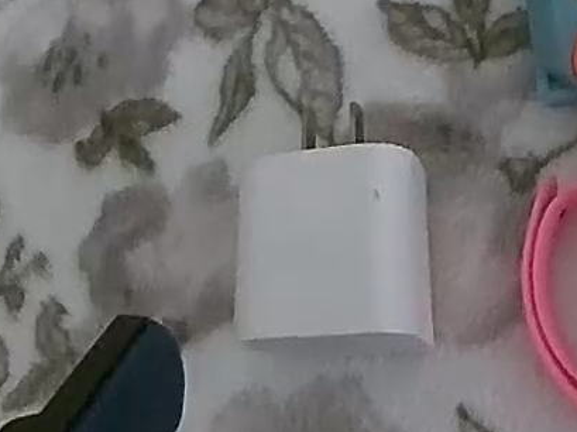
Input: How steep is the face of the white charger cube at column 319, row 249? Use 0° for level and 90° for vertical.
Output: 2°
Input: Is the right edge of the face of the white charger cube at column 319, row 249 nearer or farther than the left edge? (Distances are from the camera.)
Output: Nearer
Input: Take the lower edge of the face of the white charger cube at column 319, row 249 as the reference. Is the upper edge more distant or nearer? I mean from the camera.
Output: More distant
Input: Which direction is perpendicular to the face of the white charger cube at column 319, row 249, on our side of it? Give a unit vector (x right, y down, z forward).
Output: (-0.40, -0.25, -0.88)
